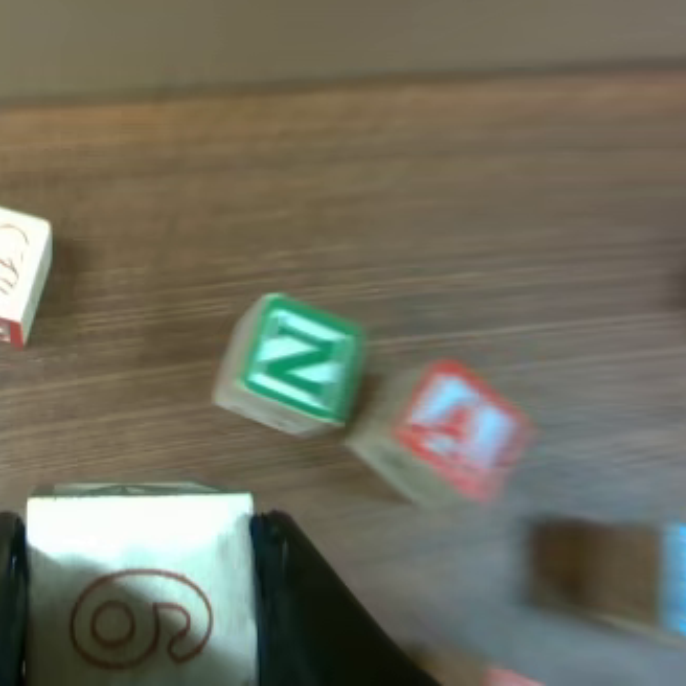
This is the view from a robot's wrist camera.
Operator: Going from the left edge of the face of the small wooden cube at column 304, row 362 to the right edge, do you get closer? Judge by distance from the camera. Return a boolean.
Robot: False
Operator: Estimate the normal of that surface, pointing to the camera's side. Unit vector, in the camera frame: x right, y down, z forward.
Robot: x=0.35, y=-0.13, z=-0.93
